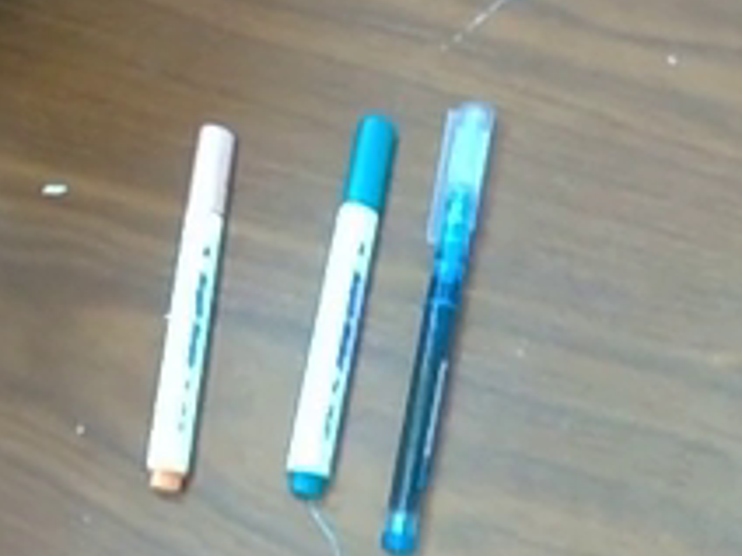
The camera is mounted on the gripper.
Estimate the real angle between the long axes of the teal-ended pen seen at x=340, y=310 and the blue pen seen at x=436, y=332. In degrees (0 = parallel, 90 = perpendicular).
2 degrees.
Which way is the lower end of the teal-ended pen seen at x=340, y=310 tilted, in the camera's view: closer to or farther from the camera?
Closer to the camera.
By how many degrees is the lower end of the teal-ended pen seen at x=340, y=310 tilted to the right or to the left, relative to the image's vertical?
12 degrees to the left.
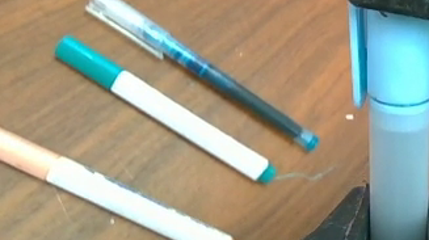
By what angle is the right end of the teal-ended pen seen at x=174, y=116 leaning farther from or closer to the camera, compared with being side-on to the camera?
4 degrees closer to the camera.
